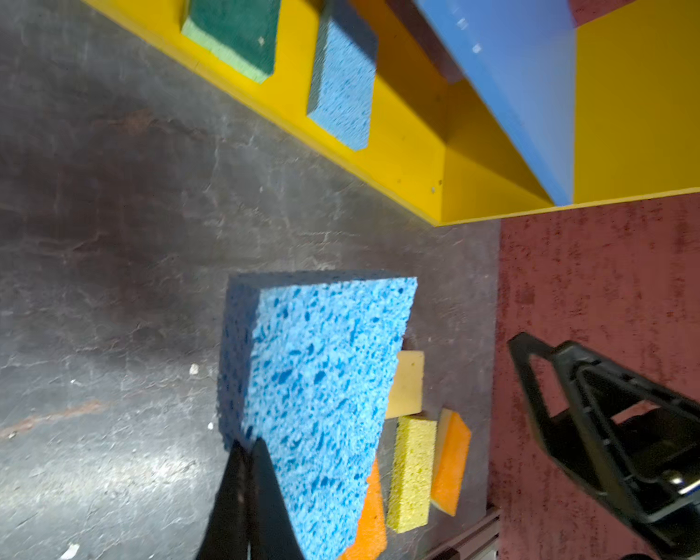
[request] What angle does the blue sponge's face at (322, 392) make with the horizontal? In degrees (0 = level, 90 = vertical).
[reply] 15 deg.
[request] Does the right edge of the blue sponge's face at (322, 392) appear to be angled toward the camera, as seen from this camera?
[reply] Nope.
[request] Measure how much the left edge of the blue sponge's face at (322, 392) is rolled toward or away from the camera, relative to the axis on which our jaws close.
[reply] Toward by 34 deg.
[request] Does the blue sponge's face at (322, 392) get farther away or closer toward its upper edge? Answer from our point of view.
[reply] Closer.
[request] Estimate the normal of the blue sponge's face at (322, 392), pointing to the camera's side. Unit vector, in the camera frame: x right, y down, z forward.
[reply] (0.78, 0.24, -0.58)
